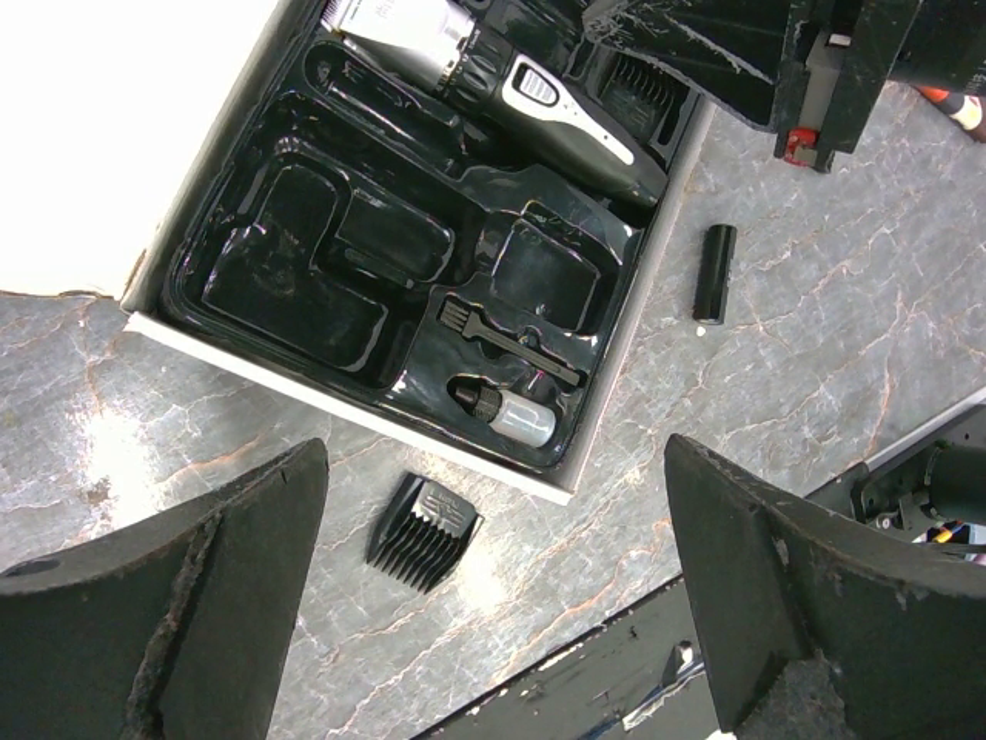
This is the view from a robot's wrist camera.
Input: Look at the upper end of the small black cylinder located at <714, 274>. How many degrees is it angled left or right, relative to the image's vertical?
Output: 9 deg right
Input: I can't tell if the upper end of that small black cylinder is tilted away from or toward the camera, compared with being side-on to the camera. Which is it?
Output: away from the camera
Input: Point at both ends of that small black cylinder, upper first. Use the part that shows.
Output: <722, 223> and <706, 323>
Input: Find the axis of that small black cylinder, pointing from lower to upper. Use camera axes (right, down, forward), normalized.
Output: [0.19, -0.98, 0.08]
